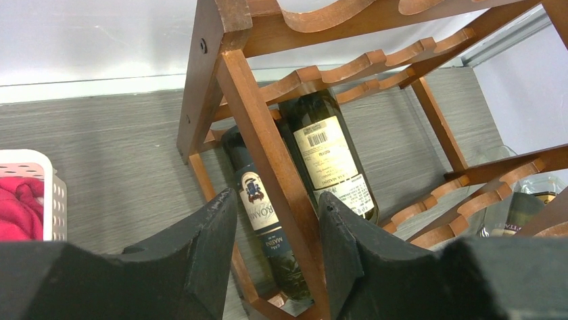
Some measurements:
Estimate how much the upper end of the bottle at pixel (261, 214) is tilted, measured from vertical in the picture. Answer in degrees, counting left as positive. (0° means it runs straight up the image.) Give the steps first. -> Ends: upper (226, 129); lower (299, 305)
Result: 22
